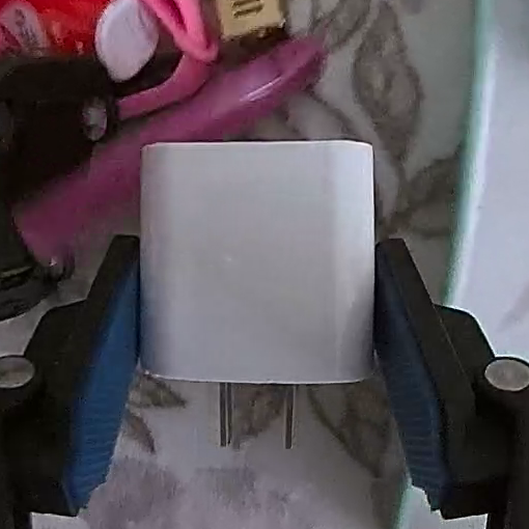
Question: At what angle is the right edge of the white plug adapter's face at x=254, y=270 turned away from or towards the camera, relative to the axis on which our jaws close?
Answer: 3 degrees towards

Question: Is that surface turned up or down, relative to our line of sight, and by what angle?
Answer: 5 degrees down

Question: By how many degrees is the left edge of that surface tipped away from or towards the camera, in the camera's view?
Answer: 2 degrees away

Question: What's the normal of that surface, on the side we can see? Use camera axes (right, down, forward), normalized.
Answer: (-0.02, 0.08, -1.00)

